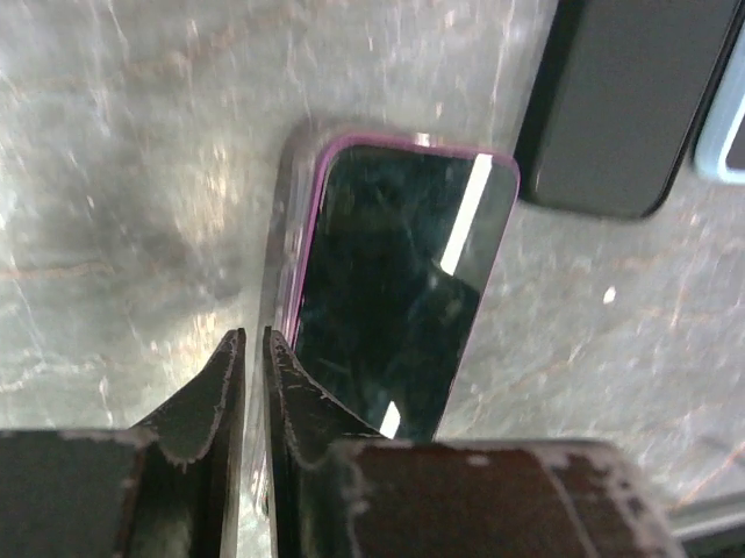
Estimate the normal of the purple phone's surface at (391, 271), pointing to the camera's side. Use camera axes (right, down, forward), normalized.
(0.50, 0.34, -0.79)

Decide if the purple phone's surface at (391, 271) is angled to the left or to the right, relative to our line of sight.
to the right

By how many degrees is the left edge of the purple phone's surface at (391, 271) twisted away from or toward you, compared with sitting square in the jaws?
18 deg toward me

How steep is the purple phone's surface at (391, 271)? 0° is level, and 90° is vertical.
1 deg

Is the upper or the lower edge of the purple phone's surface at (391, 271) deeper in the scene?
the lower edge

